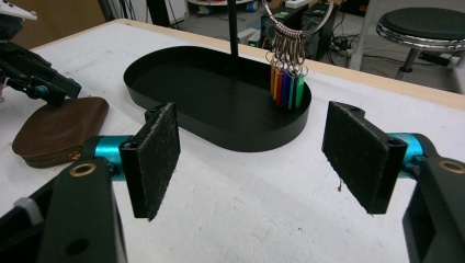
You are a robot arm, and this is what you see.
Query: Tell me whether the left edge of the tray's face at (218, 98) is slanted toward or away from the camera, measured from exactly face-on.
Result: away
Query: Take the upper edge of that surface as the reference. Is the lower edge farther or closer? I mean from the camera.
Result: closer
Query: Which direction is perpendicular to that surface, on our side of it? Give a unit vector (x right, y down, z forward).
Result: x=-0.07, y=-0.73, z=-0.68
